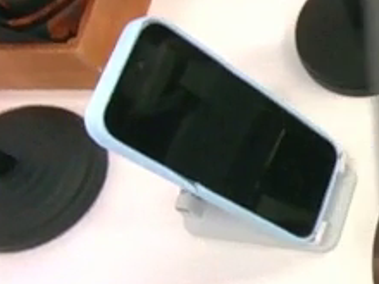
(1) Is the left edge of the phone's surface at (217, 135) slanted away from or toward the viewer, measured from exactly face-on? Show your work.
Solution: Normal (right, down, forward): x=0.59, y=-0.08, z=-0.80
Result: toward
